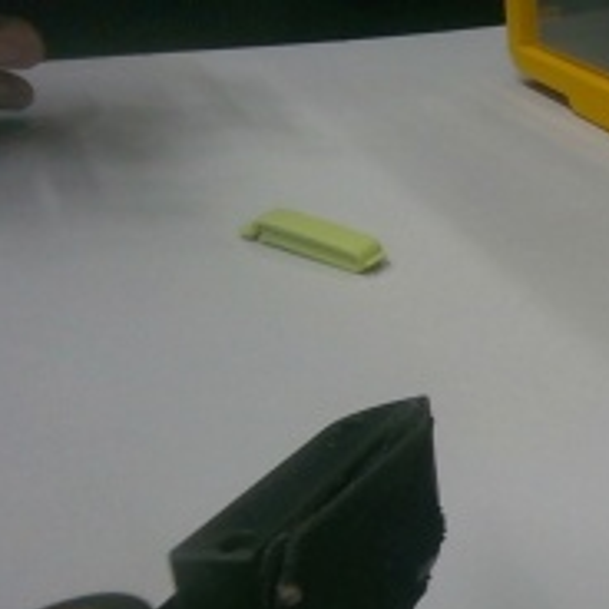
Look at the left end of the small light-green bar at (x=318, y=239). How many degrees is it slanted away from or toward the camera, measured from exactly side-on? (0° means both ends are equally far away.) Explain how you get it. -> Ends: left (x=246, y=216); right (x=384, y=260)
Axis, right to left (right, down, forward): [-0.70, -0.25, 0.67]
Result: Away from the camera by 43°.
